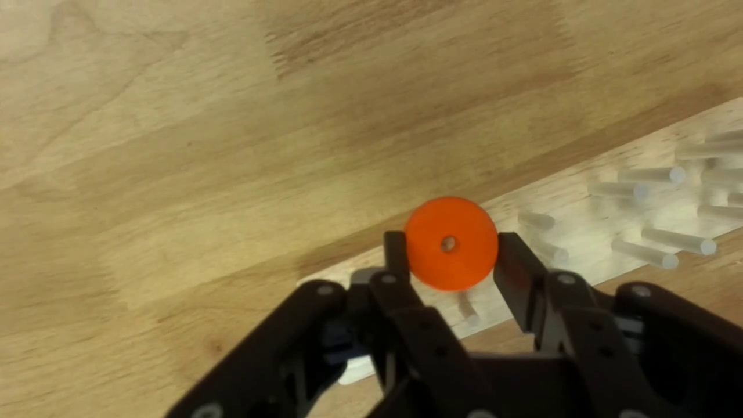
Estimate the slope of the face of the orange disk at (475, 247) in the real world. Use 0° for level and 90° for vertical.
9 deg
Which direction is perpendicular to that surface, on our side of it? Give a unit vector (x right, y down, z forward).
(-0.10, -0.09, -0.99)
